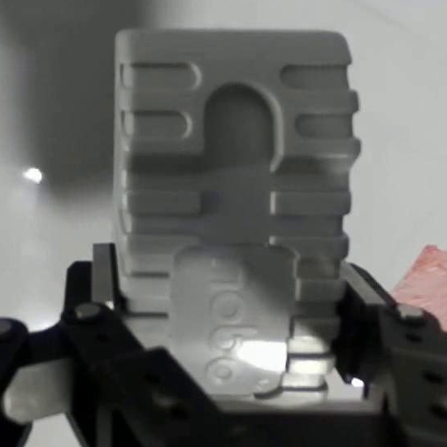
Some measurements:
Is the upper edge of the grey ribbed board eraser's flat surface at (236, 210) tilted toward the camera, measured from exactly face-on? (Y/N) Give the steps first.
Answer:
Normal (right, down, forward): [0.26, 0.17, -0.95]
Result: Y
